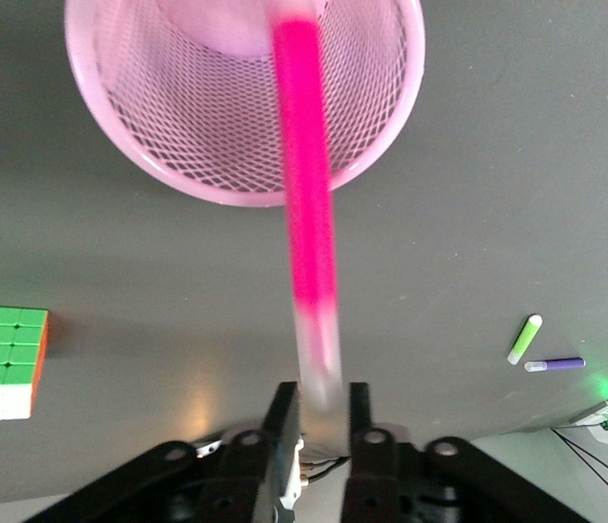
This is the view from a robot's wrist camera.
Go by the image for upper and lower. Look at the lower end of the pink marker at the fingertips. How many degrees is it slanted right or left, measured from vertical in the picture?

4° right

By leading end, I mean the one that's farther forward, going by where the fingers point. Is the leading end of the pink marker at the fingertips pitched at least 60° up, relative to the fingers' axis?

No

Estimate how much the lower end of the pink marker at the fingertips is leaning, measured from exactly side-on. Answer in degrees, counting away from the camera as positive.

20

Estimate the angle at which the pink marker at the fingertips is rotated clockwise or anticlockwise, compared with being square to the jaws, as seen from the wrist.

1° anticlockwise

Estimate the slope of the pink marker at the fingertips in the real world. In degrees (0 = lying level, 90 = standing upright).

31°

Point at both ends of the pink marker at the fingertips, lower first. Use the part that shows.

x=323, y=408 and x=297, y=18

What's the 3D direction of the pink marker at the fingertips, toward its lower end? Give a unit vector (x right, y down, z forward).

x=0.07, y=0.93, z=0.36

